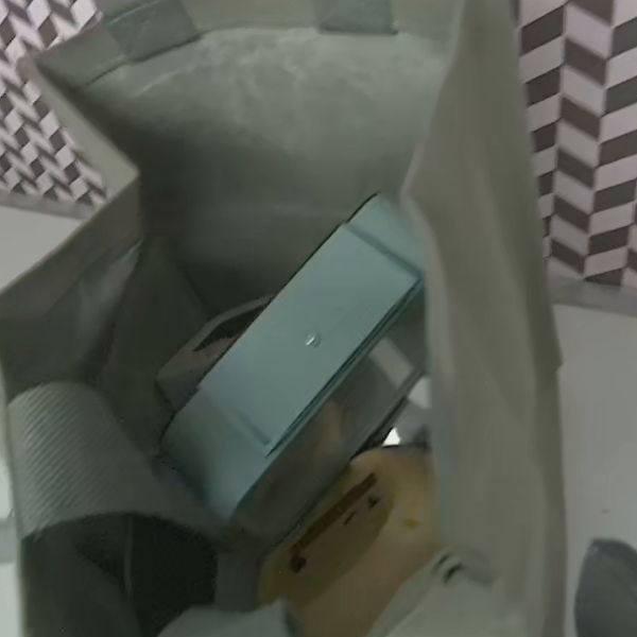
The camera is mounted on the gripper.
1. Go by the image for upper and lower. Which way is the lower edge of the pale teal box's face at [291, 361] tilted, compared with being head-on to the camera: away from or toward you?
Toward.
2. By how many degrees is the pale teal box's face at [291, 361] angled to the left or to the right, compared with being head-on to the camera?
Left by 13°.
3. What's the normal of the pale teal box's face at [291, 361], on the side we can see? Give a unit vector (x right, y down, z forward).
[-0.19, -0.31, -0.93]
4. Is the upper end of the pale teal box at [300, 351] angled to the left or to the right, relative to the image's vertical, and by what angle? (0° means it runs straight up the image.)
Right by 39°.
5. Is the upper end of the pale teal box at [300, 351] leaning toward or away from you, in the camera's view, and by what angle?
Away by 5°.
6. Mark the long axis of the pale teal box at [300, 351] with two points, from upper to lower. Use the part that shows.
[410, 215] and [190, 488]
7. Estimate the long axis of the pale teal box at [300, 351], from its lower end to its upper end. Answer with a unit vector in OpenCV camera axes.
[0.65, -0.75, 0.13]
